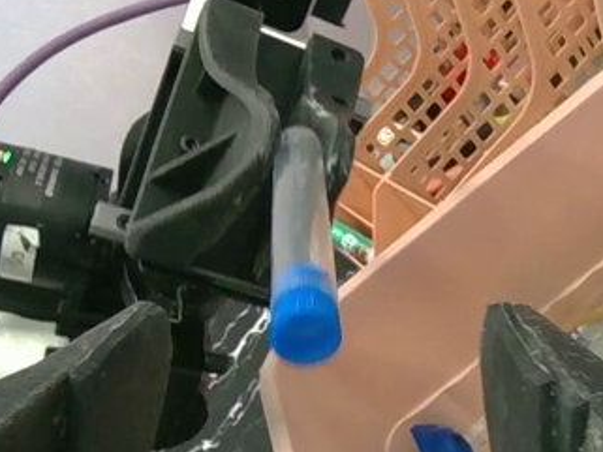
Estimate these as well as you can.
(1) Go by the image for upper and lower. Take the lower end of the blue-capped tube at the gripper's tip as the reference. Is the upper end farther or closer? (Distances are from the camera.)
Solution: Farther.
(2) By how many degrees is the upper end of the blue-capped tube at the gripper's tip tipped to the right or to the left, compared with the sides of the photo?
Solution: 4° left.
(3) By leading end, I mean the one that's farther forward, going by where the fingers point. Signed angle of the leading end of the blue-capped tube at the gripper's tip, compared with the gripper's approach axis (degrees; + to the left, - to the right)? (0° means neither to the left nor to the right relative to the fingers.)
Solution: 5
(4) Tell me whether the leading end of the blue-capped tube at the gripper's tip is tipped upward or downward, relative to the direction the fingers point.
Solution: Down.
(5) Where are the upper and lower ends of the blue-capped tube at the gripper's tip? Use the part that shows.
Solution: (x=294, y=126) and (x=312, y=365)
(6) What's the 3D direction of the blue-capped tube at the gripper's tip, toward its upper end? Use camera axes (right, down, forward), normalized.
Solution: (-0.04, -0.52, 0.86)
